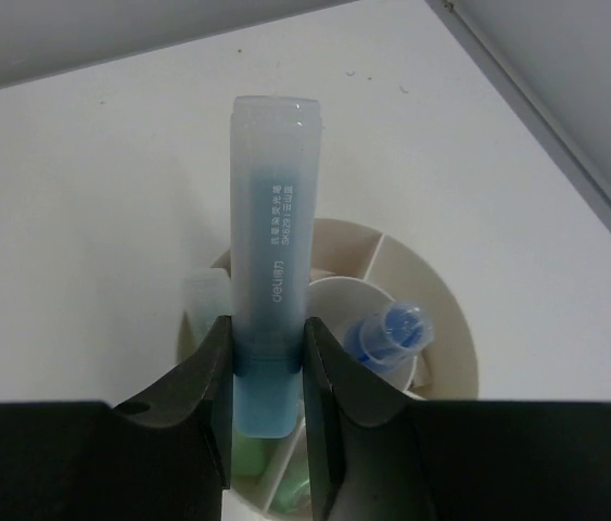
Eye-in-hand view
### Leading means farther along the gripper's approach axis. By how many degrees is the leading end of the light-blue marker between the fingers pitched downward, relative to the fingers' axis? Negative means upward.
-64

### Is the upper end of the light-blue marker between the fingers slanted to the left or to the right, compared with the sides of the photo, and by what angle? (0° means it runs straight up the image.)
To the right by 2°.

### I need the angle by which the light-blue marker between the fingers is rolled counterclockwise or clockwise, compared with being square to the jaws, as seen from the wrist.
Clockwise by 2°.

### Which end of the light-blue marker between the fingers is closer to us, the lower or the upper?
The upper end.

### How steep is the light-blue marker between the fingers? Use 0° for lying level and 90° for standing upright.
45°.

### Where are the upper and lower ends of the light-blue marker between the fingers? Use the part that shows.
(276, 97) and (266, 437)

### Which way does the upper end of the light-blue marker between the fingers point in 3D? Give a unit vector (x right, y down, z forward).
[0.06, -0.92, -0.38]

